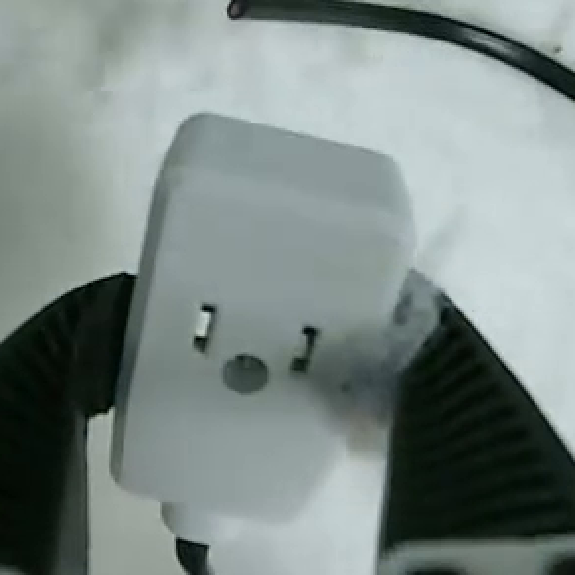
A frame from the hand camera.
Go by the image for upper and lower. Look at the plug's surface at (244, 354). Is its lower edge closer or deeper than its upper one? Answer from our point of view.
Deeper

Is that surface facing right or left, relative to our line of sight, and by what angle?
6° left

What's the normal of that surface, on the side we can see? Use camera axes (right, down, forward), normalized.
x=-0.05, y=0.49, z=-0.87

